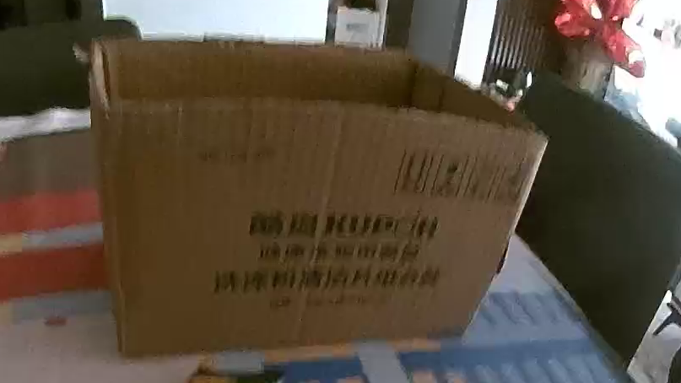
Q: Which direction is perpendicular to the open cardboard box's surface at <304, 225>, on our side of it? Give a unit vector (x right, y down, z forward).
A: [0.33, 0.50, -0.80]
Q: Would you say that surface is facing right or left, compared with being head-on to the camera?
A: right
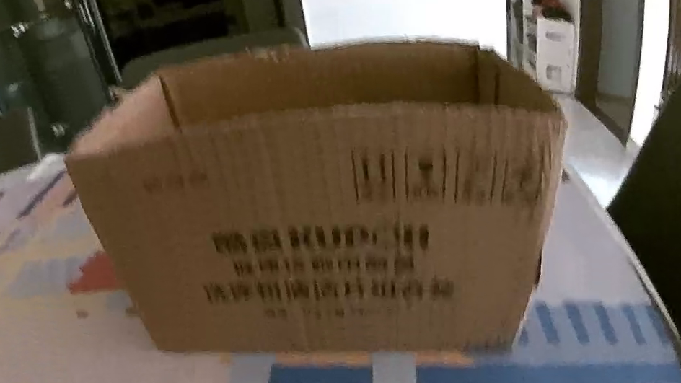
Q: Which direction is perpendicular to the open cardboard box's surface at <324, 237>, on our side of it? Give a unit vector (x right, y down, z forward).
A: [-0.05, 0.52, -0.85]
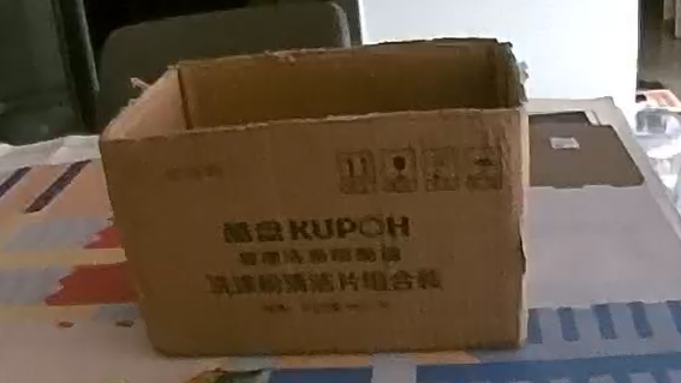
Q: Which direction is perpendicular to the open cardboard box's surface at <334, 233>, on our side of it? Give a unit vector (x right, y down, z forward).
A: [-0.14, 0.46, -0.88]
